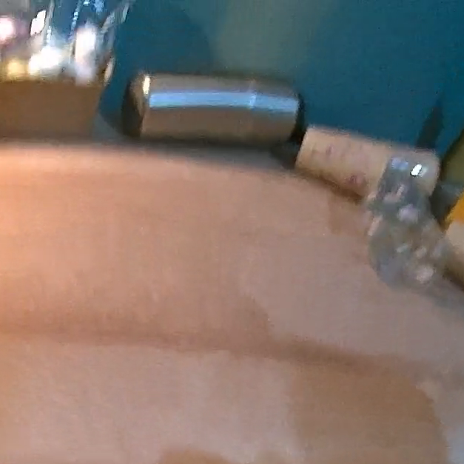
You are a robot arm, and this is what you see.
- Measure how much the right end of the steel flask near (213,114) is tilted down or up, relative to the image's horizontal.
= 0 deg
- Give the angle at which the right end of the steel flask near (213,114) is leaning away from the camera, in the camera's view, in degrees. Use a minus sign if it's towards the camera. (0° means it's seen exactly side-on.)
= 23
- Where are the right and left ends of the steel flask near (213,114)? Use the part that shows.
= (302,119) and (123,118)
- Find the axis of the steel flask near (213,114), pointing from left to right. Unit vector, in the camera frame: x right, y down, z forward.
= [0.91, -0.08, 0.41]
